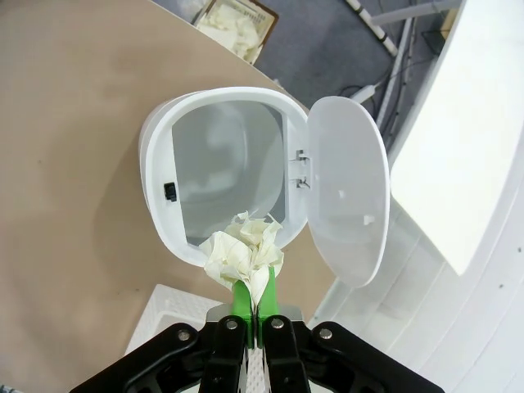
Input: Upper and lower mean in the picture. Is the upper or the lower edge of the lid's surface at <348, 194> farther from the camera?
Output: lower
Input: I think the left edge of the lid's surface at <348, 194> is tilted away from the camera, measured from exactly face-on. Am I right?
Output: yep
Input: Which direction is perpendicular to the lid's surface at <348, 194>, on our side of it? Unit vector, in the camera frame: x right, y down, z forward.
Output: [-0.98, 0.10, -0.18]
